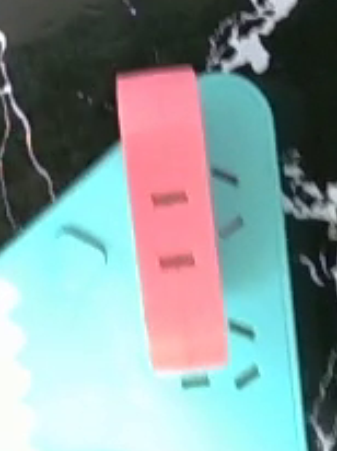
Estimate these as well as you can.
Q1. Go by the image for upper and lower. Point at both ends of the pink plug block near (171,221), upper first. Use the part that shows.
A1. (155,70) and (186,372)

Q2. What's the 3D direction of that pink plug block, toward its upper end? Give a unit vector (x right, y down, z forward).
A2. (-0.10, -0.99, -0.12)

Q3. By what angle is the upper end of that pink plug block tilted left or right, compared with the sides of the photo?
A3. left by 6 degrees

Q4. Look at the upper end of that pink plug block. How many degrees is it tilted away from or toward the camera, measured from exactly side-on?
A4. toward by 7 degrees

